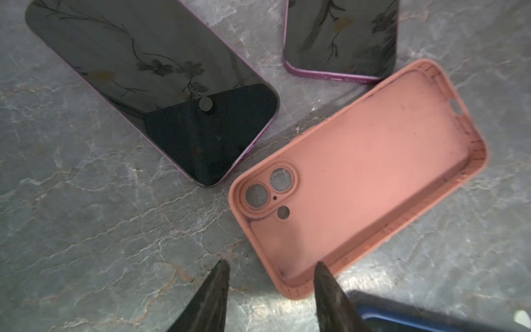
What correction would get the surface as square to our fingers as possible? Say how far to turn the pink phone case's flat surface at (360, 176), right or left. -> Turn it 1 degree left.
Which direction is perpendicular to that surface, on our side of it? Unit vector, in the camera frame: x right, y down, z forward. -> x=0.00, y=-0.05, z=-1.00
